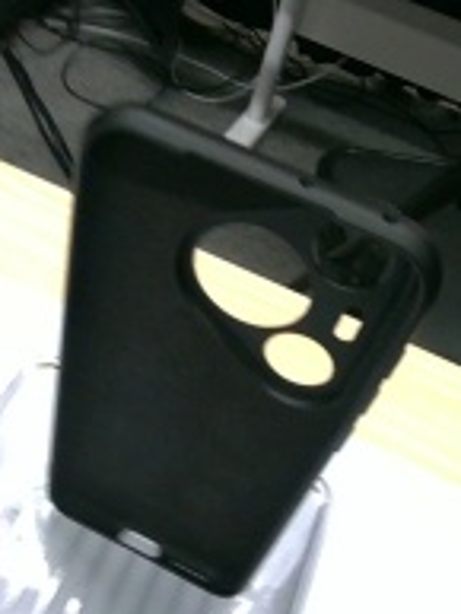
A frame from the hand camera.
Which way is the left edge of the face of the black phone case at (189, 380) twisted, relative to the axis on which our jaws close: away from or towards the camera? away
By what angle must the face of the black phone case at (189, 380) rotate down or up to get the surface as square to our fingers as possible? turn it 25 degrees up
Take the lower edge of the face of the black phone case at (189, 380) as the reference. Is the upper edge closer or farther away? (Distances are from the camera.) closer
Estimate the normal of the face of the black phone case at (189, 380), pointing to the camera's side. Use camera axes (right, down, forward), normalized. (-0.32, 0.62, -0.72)
